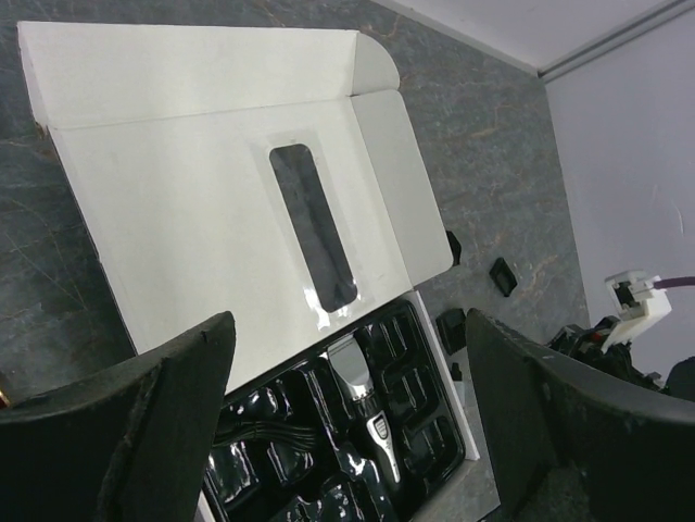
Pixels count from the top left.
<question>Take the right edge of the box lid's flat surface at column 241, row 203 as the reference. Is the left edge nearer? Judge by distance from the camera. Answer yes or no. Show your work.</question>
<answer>Normal (right, down, forward): x=0.61, y=-0.12, z=-0.78
Result: Yes</answer>
